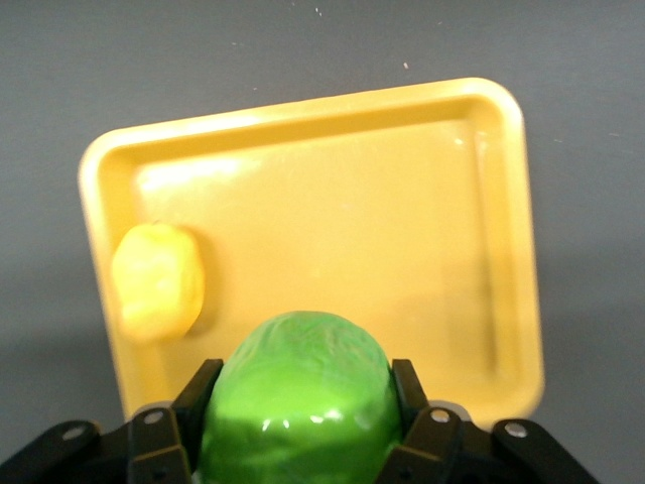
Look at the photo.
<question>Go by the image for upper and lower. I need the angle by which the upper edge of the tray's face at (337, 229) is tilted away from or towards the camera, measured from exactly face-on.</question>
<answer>towards by 4°</answer>
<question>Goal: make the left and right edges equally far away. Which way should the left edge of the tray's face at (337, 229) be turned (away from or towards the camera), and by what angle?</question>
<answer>0°</answer>
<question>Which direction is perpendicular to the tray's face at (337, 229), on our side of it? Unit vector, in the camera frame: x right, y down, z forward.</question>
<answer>x=-0.04, y=0.10, z=-0.99</answer>
